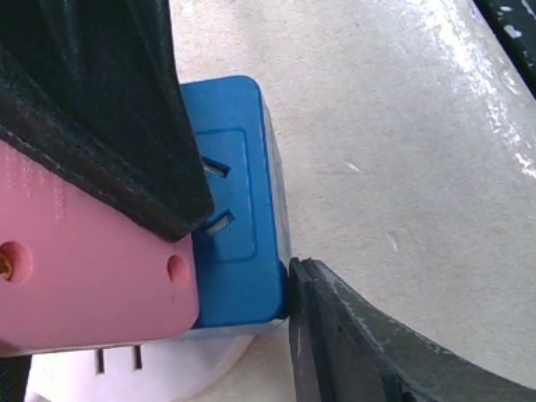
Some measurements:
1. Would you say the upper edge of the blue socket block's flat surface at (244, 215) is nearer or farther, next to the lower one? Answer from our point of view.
Farther.
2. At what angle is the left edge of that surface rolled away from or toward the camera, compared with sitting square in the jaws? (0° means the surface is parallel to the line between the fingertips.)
Away by 7 degrees.
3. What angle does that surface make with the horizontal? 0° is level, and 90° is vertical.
11 degrees.
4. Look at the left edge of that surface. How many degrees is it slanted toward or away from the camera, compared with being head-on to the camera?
Away by 3 degrees.
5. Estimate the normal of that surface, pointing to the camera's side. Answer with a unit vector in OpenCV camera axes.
[-0.01, -0.21, -0.98]
